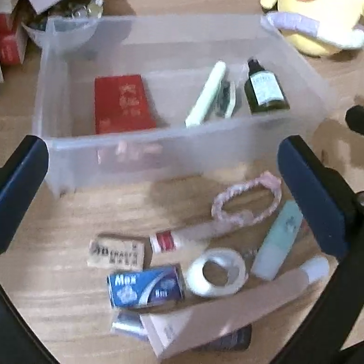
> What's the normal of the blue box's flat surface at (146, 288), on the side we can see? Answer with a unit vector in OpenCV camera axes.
x=0.17, y=-0.48, z=-0.86
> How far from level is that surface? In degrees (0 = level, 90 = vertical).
1 degree.
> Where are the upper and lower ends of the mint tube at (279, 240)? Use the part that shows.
(298, 201) and (258, 278)
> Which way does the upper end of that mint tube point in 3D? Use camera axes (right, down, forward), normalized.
x=0.56, y=-0.73, z=0.39
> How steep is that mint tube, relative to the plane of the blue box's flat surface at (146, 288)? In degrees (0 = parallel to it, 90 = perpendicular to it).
6 degrees.
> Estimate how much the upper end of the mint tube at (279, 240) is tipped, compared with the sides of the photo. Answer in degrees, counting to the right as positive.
27
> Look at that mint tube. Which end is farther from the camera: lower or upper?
The upper end.
